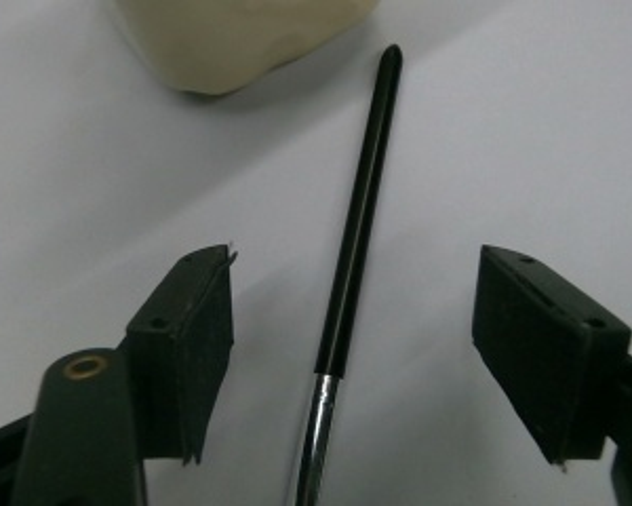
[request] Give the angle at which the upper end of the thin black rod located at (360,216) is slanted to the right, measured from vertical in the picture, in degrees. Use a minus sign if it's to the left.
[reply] 11
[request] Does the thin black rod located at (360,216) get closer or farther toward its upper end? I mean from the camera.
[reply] Farther.
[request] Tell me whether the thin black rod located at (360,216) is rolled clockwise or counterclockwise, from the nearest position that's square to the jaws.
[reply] Clockwise.
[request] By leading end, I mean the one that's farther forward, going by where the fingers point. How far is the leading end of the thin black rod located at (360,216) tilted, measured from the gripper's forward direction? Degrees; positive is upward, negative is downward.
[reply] 54
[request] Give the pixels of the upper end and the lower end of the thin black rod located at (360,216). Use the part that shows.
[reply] (393,46) and (328,375)
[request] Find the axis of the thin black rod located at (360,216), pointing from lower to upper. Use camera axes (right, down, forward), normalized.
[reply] (0.21, -0.93, 0.31)
